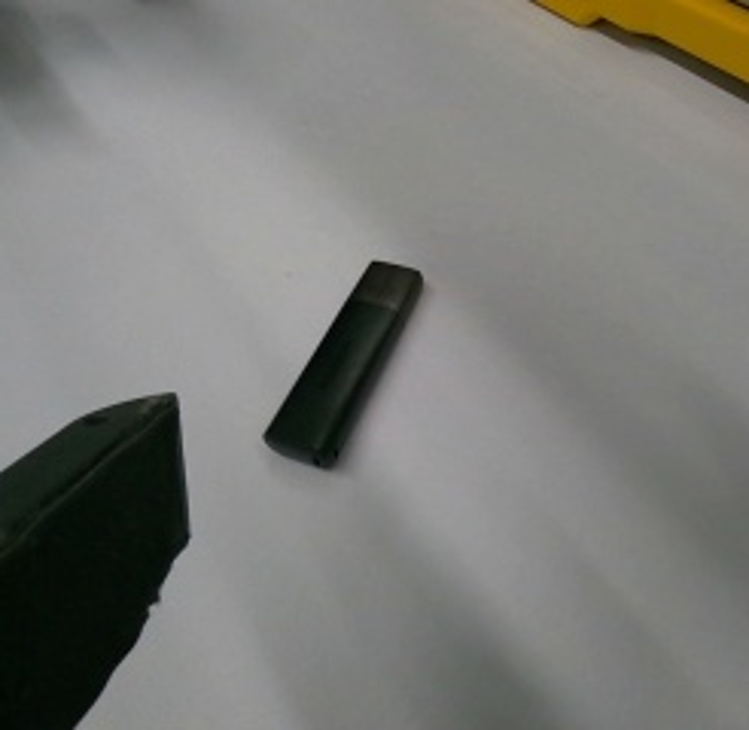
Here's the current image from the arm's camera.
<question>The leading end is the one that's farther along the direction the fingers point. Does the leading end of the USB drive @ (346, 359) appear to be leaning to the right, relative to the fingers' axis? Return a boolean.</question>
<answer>true</answer>
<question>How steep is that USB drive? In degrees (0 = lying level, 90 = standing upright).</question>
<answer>1°</answer>
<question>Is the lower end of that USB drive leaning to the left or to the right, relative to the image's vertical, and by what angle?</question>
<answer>29° to the left</answer>
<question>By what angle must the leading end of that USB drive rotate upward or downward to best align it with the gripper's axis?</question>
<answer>turn it 39° downward</answer>
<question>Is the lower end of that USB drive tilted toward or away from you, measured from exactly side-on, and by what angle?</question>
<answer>28° toward me</answer>
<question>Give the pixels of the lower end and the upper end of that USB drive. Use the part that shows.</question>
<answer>(290, 458) and (401, 261)</answer>
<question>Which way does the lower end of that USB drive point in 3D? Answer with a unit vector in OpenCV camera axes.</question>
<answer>(-0.41, 0.78, -0.47)</answer>
